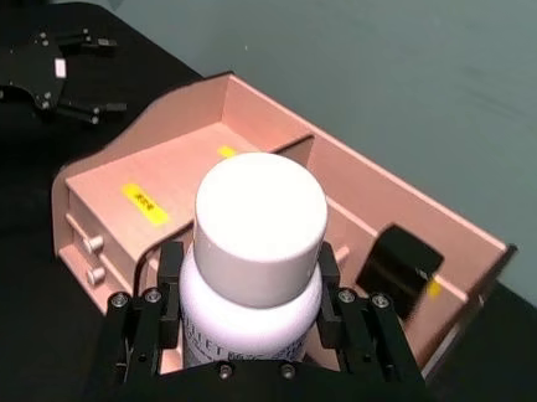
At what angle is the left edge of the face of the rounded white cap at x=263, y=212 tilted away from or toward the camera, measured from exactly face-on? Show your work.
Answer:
Normal (right, down, forward): x=0.07, y=-0.63, z=-0.77
Result: 5 degrees toward.
